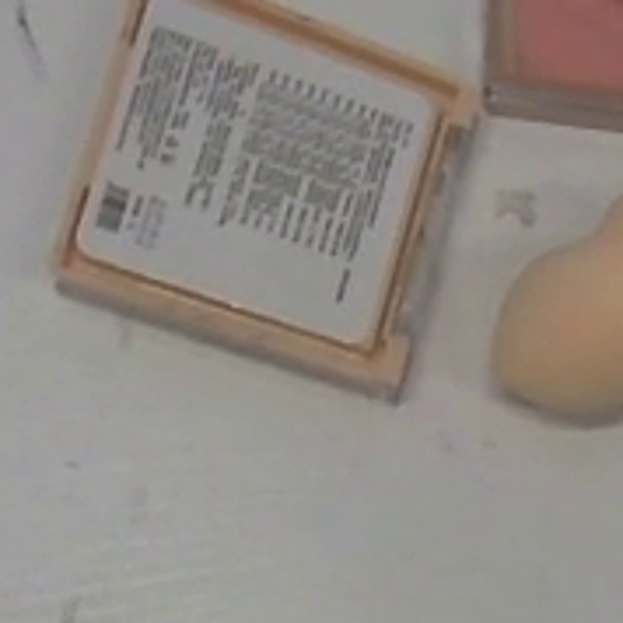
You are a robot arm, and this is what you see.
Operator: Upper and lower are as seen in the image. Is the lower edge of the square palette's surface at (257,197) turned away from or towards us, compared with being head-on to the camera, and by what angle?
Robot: 27 degrees towards.
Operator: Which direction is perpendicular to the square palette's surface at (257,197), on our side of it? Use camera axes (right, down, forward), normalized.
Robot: (0.01, -0.39, -0.92)
